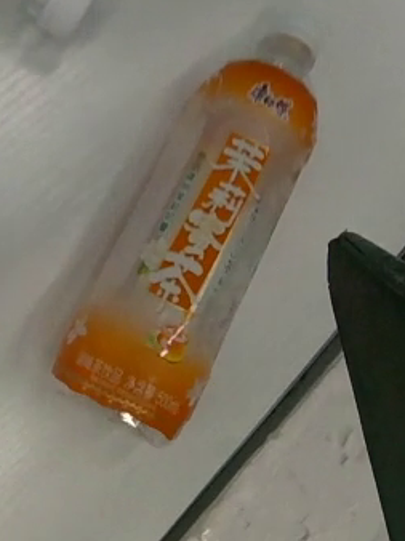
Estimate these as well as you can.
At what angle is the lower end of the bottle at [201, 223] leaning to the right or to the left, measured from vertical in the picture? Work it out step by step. Ends: lower [110, 421]; upper [289, 33]
Result: 25 degrees to the left.
